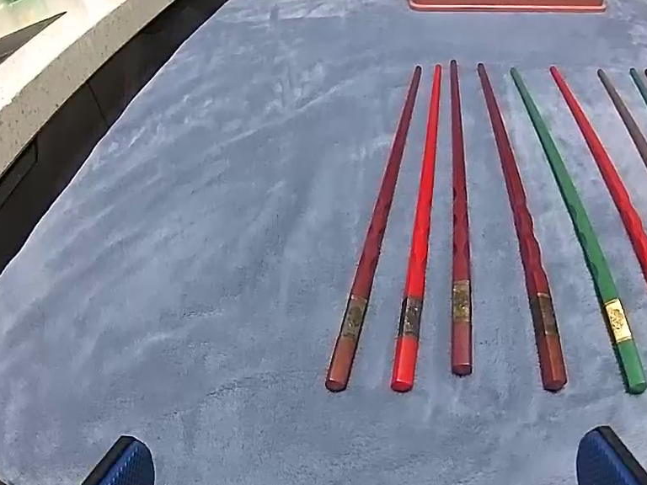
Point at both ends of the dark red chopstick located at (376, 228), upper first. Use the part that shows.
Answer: (418, 66) and (334, 391)
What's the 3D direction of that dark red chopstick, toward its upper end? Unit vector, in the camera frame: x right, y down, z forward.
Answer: x=0.25, y=-0.72, z=0.65
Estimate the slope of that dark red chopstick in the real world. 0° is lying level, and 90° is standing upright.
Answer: 0°
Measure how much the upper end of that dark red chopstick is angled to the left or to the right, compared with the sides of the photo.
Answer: Right by 15°
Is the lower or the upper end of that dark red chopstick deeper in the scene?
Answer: Upper
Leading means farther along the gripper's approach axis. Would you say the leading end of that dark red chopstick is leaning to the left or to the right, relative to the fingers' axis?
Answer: Right
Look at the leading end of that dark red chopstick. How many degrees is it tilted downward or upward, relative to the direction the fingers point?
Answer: Up by 37°
